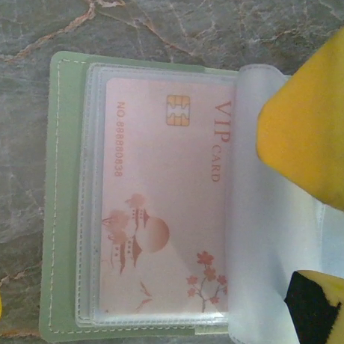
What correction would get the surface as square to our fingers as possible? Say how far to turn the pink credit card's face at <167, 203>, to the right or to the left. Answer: Turn it left by 9 degrees.
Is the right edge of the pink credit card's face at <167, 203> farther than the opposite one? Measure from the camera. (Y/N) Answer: Y
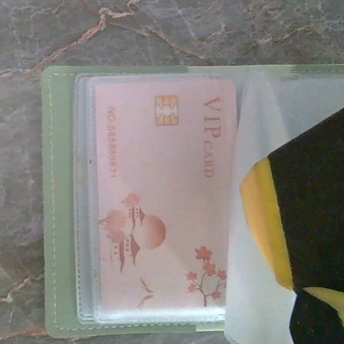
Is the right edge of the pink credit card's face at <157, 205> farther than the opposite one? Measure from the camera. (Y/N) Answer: Y
